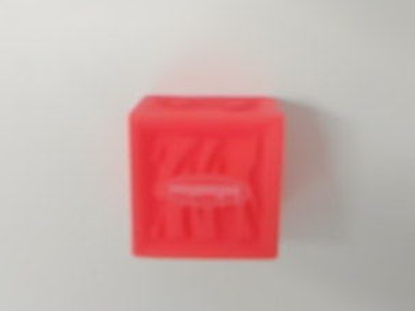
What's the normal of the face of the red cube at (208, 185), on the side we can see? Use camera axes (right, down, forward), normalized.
[0.02, 0.14, -0.99]
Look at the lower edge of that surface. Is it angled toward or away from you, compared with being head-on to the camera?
away from me
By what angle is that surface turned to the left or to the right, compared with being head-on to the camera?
to the right by 1°
